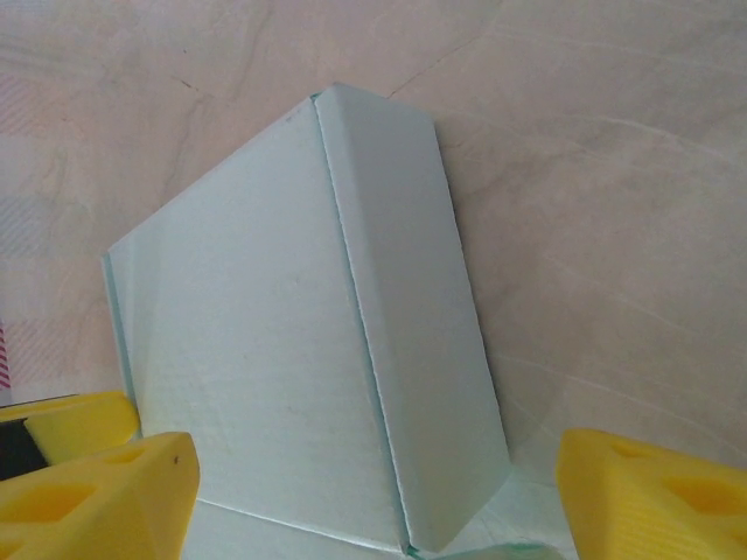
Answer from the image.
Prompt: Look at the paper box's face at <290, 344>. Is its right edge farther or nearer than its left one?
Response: Nearer

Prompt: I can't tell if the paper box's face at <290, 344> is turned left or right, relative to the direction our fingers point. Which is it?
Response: Left

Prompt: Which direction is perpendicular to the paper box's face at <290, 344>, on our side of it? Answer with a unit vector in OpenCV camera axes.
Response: (-0.66, 0.10, -0.75)

